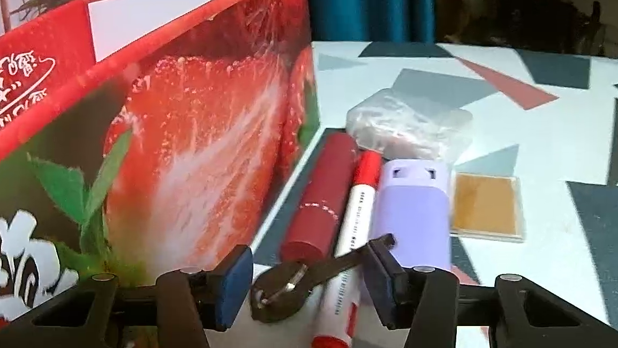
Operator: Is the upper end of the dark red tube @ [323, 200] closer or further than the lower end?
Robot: Further.
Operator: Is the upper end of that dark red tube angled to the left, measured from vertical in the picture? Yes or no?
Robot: No.
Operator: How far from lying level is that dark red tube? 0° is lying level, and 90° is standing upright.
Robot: 1°.
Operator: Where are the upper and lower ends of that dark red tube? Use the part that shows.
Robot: [345, 133] and [300, 267]
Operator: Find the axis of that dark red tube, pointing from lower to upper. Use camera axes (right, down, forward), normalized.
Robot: x=0.24, y=-0.59, z=0.77
